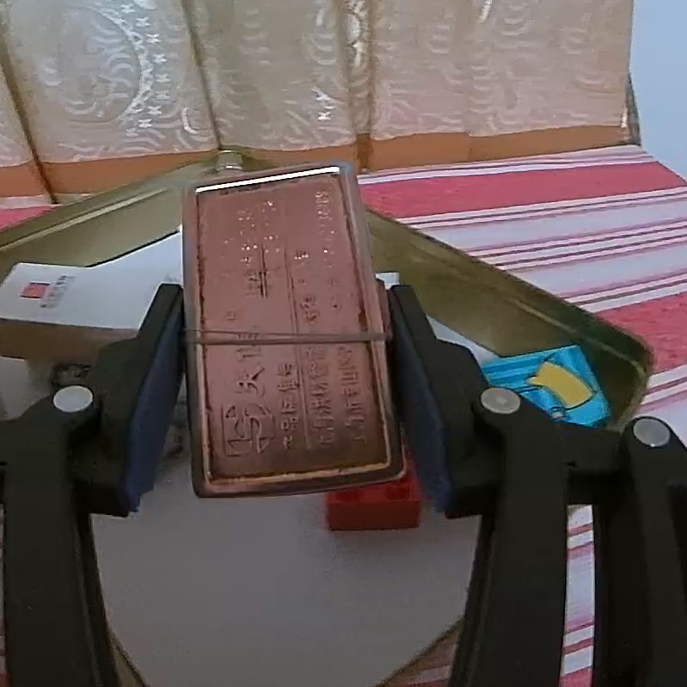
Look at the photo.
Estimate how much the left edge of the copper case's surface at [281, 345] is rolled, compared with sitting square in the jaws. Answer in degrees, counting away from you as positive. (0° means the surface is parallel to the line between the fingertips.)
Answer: 6
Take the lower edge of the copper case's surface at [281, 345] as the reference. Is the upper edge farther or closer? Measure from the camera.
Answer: farther
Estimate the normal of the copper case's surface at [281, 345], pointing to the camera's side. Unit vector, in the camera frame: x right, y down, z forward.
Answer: (0.00, -0.29, -0.96)
